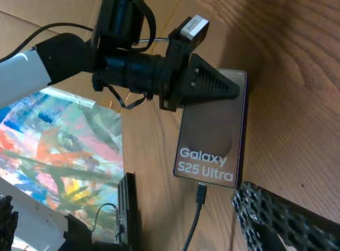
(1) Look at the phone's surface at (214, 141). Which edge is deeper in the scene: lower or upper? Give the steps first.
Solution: Normal (right, down, forward): x=-0.06, y=-0.26, z=-0.96
Result: upper
